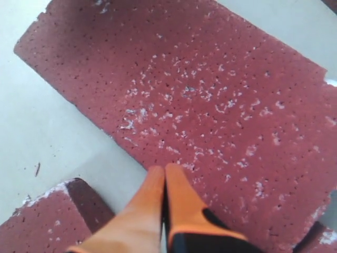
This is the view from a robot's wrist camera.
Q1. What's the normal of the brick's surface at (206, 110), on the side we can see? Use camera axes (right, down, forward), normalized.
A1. (-0.17, -0.12, -0.98)

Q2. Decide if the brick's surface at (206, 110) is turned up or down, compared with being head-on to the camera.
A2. up

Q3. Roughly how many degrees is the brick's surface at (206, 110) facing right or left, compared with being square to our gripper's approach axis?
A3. left by 13 deg

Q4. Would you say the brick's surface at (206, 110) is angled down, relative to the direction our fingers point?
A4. no

